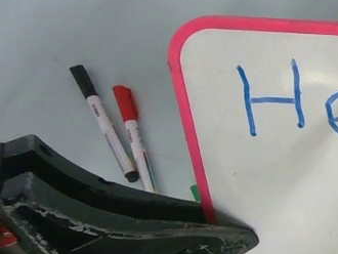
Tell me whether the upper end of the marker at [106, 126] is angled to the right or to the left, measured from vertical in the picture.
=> To the left.
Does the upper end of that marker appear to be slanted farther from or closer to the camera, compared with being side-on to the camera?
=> Farther from the camera.
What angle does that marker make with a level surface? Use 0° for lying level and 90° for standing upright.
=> 1°.
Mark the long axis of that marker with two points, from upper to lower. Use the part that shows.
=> [76, 66] and [133, 181]
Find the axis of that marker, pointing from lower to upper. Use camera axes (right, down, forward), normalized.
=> x=-0.35, y=-0.77, z=0.53
